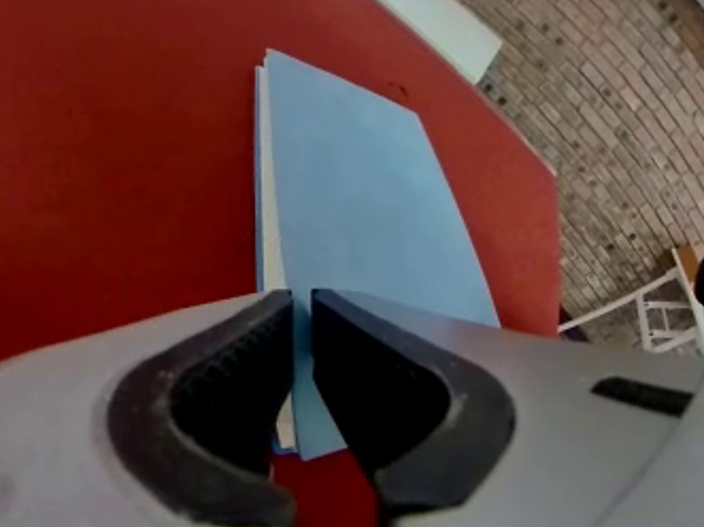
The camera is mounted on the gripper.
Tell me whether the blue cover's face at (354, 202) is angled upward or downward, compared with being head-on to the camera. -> Up.
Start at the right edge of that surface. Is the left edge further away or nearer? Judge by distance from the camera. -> Nearer.
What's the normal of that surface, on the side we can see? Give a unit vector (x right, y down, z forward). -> x=0.59, y=-0.35, z=-0.73
